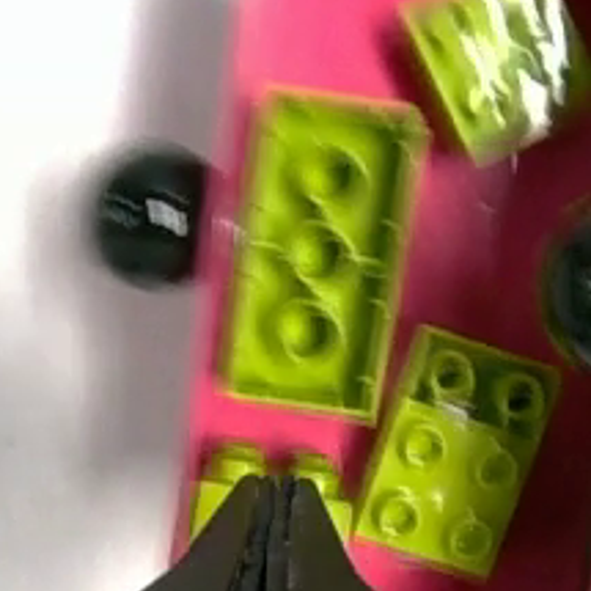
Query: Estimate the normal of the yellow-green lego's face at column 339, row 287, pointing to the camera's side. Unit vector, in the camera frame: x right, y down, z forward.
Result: (0.11, 0.05, -0.99)
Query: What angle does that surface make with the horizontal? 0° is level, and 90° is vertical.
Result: 1 degree
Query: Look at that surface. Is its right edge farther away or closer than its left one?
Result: Farther away
